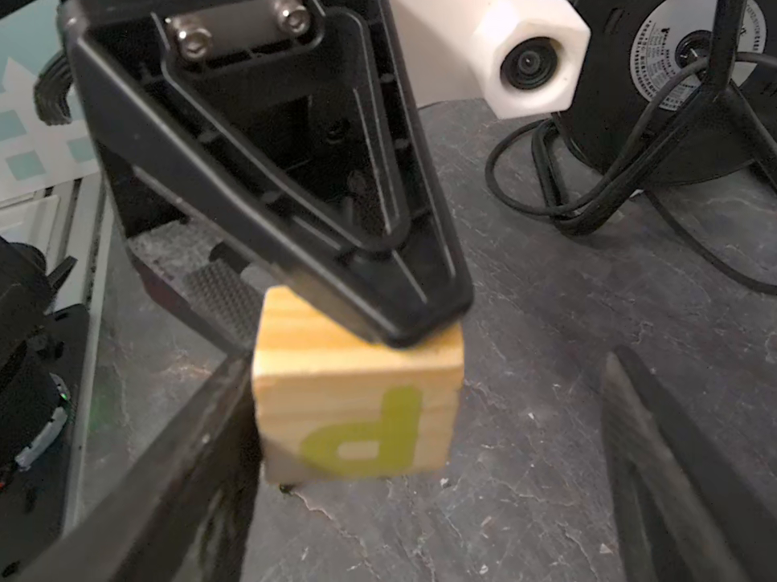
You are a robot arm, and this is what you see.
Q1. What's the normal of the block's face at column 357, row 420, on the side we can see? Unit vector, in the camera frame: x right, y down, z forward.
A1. [0.04, 0.72, -0.70]

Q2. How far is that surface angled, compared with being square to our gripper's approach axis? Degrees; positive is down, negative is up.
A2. 0

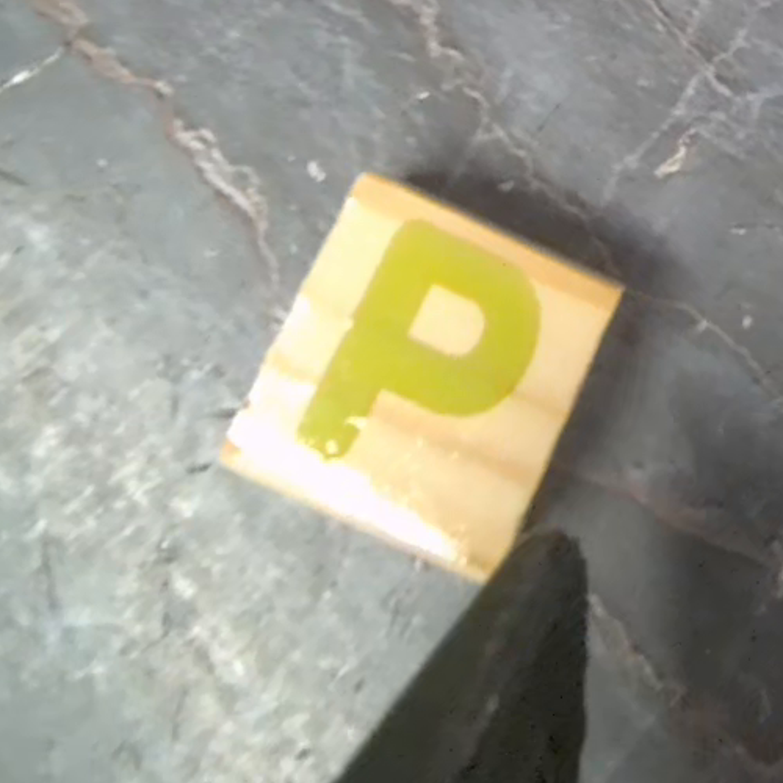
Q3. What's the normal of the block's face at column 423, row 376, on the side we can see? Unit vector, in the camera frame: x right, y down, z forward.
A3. [-0.24, 0.10, -0.97]

